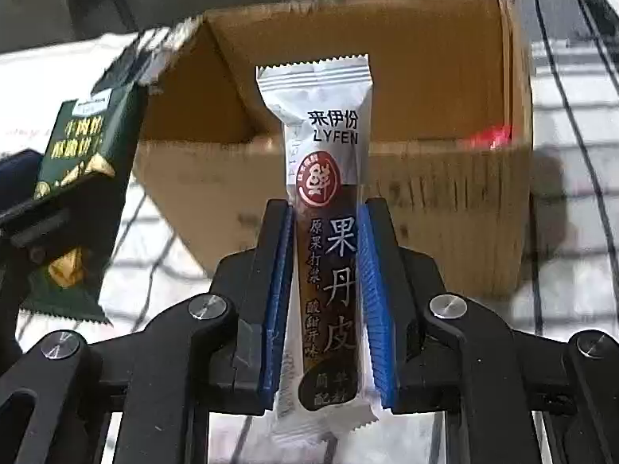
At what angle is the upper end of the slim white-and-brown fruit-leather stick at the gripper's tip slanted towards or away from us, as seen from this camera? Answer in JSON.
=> {"direction": "away", "degrees": 4}
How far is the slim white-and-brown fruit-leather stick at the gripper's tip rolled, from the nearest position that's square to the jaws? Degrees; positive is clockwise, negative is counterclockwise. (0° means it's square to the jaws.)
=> -1
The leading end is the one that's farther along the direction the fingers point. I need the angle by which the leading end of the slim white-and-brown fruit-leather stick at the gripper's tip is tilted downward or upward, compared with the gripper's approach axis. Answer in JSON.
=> {"direction": "up", "degrees": 52}
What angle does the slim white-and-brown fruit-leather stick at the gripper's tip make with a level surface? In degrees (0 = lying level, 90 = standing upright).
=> 31 degrees
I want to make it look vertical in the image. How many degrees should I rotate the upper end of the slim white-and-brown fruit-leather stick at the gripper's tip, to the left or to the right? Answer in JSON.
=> {"turn": "none", "degrees": 0}
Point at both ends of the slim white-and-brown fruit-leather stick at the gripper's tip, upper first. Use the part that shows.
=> column 323, row 56 and column 325, row 439
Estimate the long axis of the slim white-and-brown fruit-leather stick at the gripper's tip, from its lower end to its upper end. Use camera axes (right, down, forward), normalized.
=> x=0.00, y=-1.00, z=0.09
